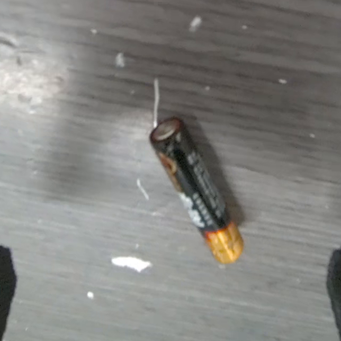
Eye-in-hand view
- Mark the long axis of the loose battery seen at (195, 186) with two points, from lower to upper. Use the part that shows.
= (235, 261) and (160, 120)
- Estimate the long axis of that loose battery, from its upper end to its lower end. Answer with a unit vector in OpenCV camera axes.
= x=0.44, y=0.72, z=0.53
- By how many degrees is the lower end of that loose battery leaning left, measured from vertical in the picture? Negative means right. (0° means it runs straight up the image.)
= -28
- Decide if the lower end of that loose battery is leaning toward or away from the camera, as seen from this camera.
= away
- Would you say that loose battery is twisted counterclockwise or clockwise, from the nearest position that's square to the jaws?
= counterclockwise
